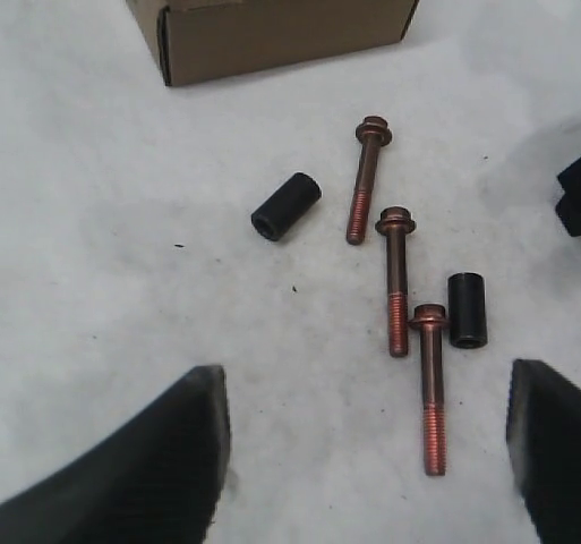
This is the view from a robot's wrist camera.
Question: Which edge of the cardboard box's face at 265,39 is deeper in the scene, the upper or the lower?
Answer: Lower.

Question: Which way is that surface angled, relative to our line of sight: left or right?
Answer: Right.

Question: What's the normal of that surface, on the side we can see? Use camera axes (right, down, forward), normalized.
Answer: x=0.40, y=0.87, z=-0.29

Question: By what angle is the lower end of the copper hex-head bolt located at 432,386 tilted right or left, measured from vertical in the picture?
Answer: 2 degrees right.

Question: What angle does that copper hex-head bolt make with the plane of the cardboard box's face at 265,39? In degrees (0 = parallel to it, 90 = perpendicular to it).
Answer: 63 degrees.

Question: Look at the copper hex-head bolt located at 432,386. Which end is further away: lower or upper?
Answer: Upper.

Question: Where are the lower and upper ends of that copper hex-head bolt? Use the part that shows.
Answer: 435,475 and 430,304

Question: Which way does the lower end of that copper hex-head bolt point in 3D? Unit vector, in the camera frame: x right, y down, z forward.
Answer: x=-0.07, y=0.94, z=-0.34

